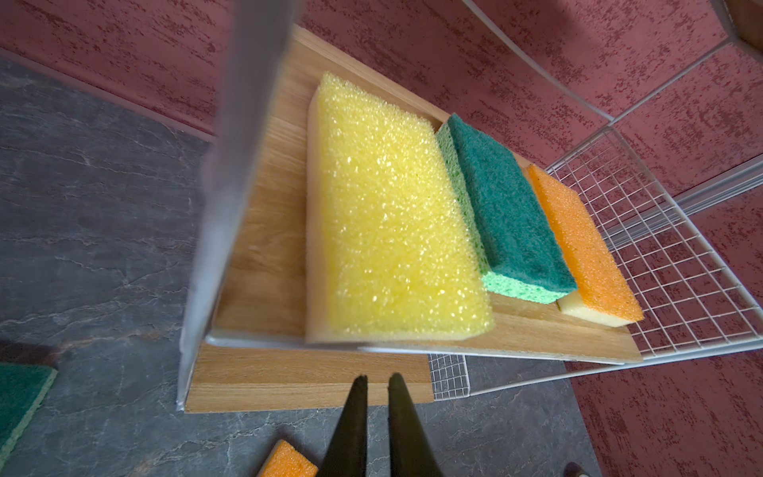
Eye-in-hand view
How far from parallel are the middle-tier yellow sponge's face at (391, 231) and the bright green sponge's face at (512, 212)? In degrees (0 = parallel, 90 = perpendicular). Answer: 2°
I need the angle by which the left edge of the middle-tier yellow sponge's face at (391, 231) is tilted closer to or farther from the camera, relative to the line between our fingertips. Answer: Closer to the camera by 29°
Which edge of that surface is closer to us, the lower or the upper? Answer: The lower edge
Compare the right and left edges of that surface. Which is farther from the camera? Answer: The right edge
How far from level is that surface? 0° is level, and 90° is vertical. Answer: 2°
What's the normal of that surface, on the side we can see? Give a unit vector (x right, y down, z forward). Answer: x=0.50, y=-0.48, z=-0.73
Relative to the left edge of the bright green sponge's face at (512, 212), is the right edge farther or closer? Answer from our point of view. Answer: Farther
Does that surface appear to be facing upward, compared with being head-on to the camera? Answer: Yes
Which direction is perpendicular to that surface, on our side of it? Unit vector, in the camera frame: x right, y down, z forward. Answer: x=0.51, y=-0.49, z=-0.71
